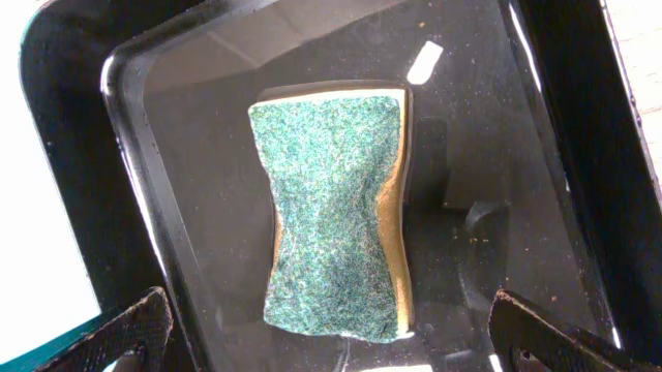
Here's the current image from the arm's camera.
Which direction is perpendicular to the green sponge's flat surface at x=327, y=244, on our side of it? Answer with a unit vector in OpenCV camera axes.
[-0.20, 0.12, -0.97]
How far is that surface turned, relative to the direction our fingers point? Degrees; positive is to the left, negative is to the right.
12
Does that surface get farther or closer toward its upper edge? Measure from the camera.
Closer.
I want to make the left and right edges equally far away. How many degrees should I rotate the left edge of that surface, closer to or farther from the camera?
Turn it closer to the camera by 13 degrees.
